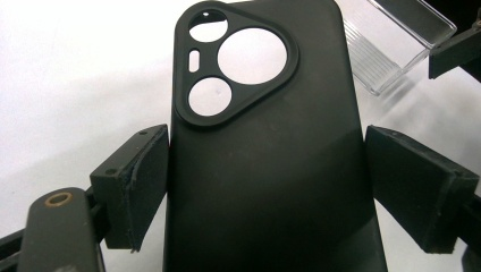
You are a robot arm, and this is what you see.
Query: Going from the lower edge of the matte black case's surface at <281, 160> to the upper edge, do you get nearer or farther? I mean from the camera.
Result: Farther.
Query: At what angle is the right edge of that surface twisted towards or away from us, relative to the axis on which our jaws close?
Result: 3° towards us.
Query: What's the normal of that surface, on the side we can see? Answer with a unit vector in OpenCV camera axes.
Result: x=-0.05, y=-0.25, z=-0.97
